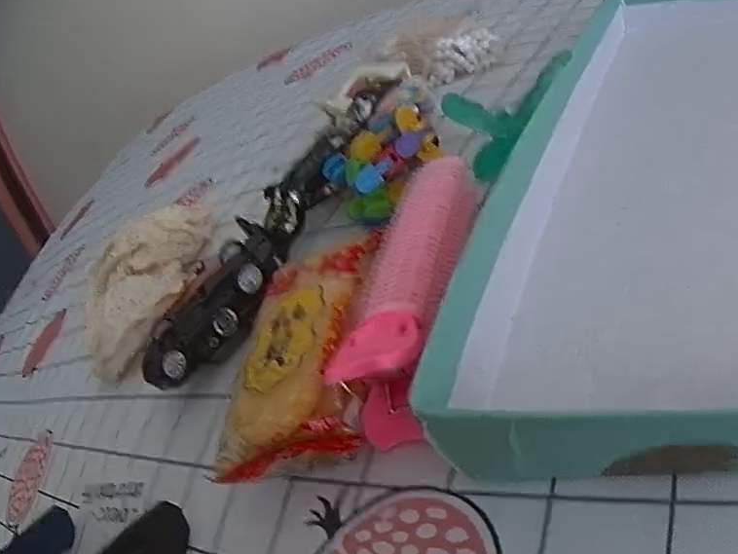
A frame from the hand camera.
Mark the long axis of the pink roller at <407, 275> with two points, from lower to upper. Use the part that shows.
<366, 396> and <457, 158>
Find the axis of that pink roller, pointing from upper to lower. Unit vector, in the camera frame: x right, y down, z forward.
[-0.29, 0.63, -0.72]
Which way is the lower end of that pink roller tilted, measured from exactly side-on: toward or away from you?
toward
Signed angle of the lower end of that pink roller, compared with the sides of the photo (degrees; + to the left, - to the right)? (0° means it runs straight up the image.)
21
